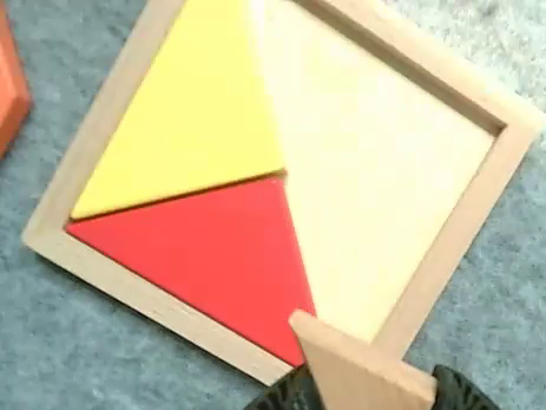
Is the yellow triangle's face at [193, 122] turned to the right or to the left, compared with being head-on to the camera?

To the left.

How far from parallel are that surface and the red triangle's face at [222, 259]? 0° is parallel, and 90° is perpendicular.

2 degrees.

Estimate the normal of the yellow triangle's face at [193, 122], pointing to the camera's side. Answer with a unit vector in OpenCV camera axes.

(-0.16, -0.05, -0.99)

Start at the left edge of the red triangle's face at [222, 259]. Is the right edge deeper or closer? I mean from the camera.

Closer.

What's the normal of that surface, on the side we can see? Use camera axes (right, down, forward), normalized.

(-0.14, -0.03, -0.99)

